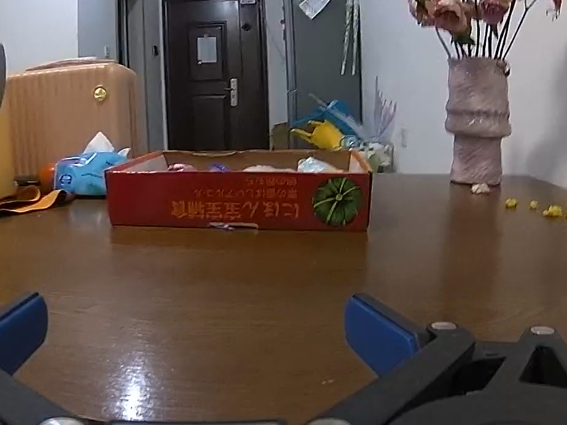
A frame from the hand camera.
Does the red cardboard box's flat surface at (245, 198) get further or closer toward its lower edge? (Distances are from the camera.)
further
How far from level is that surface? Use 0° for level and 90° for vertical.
87 degrees
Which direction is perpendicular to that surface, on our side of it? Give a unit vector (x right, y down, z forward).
[-0.06, 0.29, -0.95]
